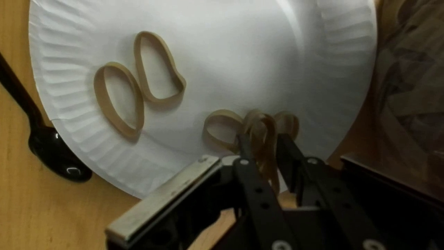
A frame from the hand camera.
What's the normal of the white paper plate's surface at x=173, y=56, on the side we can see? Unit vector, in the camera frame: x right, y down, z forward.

(0.01, 0.36, -0.93)

